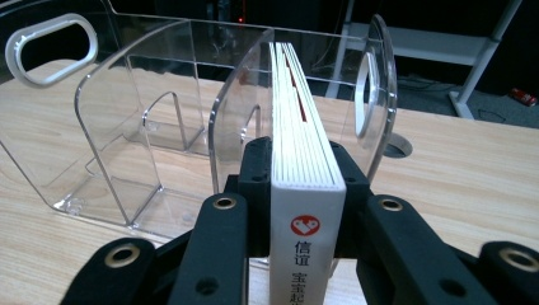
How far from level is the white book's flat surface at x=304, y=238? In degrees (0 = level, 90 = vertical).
74°.
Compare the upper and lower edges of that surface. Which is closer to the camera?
The upper edge.
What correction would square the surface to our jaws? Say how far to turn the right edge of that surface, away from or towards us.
0°.
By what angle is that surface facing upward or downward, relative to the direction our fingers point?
8° downward.
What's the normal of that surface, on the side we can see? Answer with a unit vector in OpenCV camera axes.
[0.00, 0.43, -0.90]
